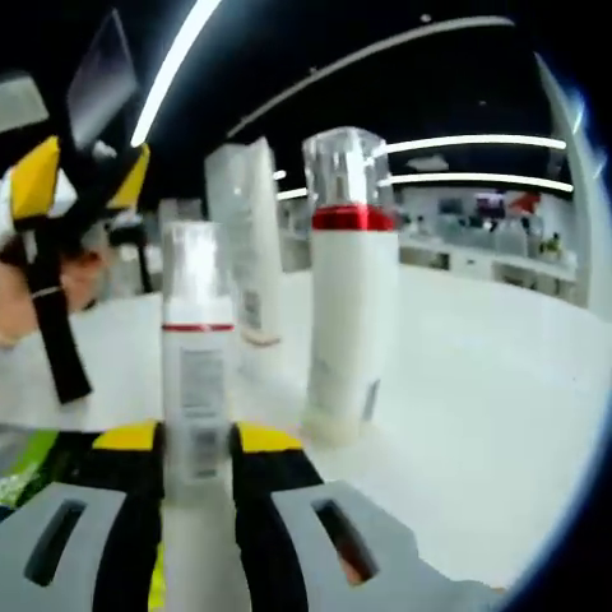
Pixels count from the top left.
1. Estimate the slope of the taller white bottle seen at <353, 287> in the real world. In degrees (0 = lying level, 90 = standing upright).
86 deg.
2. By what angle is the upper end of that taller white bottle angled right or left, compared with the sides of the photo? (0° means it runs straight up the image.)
2 deg right.
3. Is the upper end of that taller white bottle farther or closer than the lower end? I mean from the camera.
Closer.
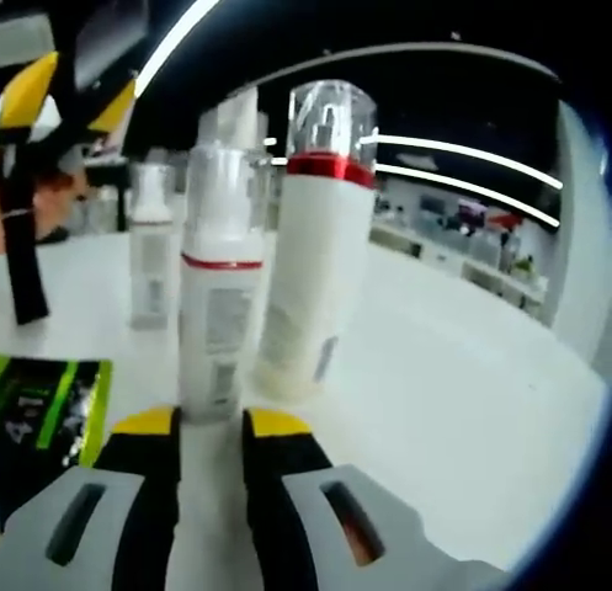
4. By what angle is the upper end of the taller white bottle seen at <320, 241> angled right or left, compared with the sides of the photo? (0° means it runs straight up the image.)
7 deg right.
